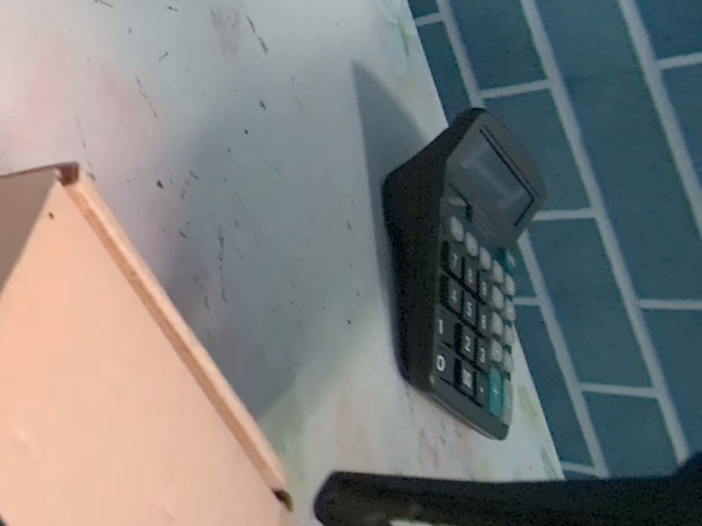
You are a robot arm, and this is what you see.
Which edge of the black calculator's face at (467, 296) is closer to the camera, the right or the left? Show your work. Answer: Normal (right, down, forward): [0.94, 0.02, -0.34]
Result: Left
